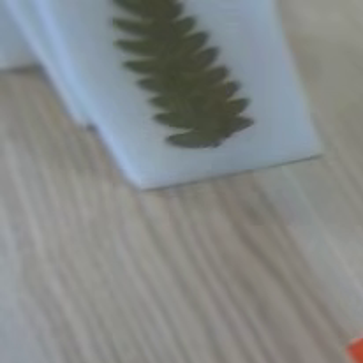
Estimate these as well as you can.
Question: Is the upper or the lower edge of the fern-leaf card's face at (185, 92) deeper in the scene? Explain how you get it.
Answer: Normal (right, down, forward): (0.11, 0.61, -0.79)
Result: The lower edge.

